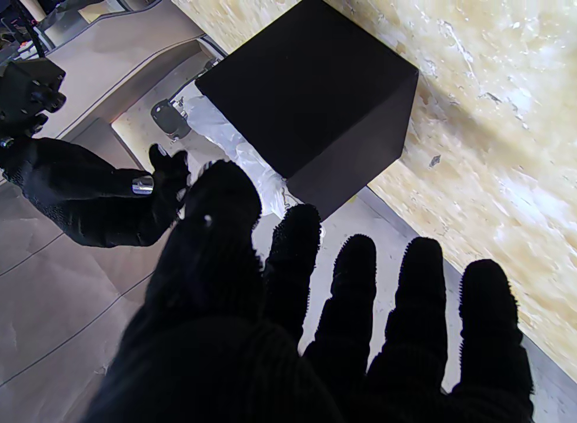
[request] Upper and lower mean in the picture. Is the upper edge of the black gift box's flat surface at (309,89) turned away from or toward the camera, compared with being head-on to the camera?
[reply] Away from the camera
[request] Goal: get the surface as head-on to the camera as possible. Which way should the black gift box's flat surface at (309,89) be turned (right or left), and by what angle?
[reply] Turn it right by 11°
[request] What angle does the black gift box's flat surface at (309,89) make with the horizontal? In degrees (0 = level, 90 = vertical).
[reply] 90°
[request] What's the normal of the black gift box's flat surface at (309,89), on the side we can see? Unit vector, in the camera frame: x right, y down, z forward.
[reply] x=-0.21, y=-0.32, z=-0.92
